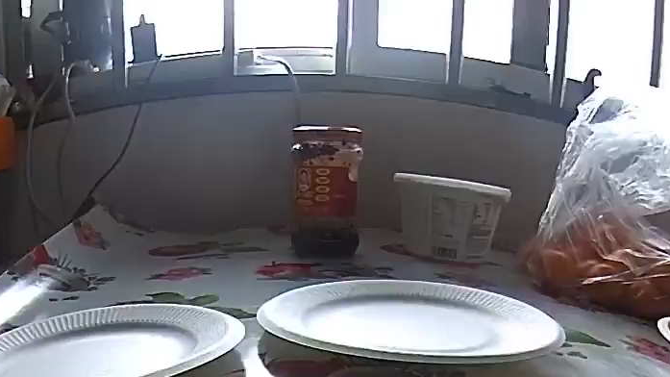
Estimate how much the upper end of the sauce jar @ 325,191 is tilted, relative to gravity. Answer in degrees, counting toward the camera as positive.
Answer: 0
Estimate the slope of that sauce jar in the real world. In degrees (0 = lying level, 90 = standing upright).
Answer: 88 degrees
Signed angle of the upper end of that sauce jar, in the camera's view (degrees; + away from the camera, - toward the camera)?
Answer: -5
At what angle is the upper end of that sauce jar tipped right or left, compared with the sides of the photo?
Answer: right by 3 degrees
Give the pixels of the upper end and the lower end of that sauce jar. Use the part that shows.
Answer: 328,125 and 321,257
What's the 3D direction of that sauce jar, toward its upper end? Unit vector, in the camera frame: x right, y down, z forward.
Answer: [0.06, -1.00, -0.08]
